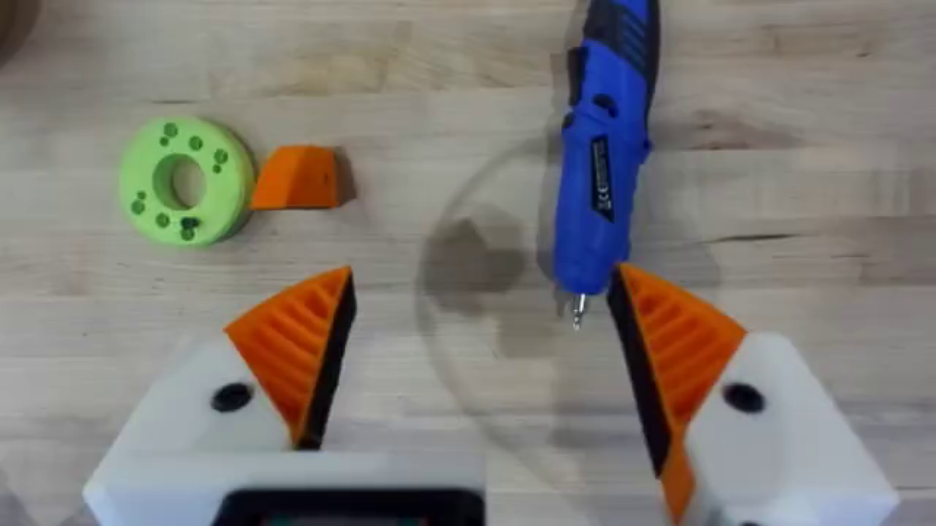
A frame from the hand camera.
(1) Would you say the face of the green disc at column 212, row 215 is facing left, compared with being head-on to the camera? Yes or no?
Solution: yes
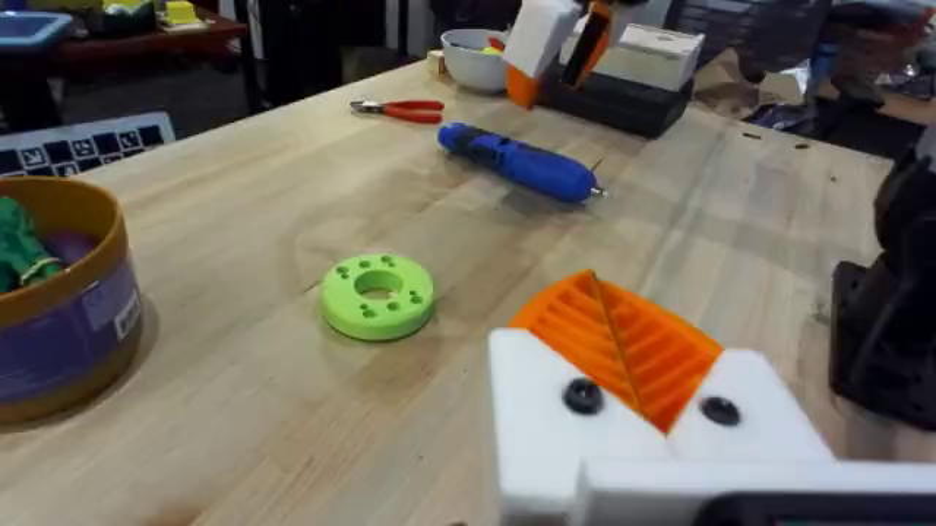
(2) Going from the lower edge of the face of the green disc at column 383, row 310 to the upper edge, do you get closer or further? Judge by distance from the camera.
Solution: further
